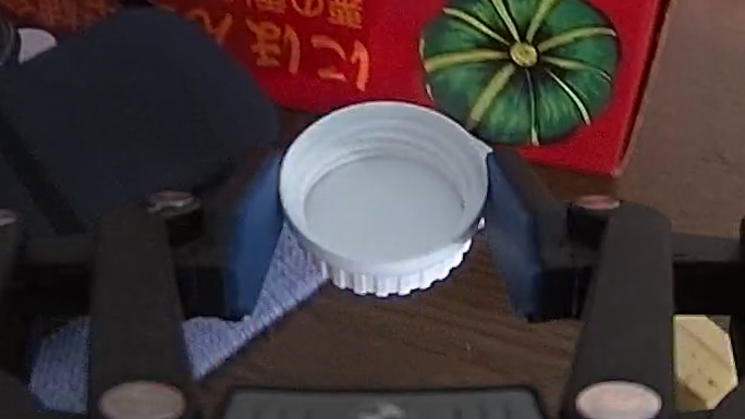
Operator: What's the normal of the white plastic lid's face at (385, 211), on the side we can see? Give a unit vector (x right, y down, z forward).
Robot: x=0.00, y=-0.71, z=-0.70
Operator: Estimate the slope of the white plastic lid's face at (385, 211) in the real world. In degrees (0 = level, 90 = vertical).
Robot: 2°
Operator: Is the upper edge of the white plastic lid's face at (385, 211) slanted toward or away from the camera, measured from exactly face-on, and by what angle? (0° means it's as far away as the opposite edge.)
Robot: 45° away
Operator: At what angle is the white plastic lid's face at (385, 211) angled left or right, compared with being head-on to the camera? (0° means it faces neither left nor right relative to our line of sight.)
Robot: 1° right
